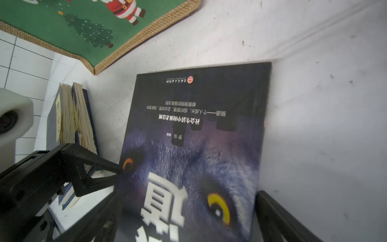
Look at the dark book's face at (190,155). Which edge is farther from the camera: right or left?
left
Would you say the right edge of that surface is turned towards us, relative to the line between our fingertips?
yes
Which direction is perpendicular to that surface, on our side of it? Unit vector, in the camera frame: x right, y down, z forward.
[-0.49, -0.19, -0.85]
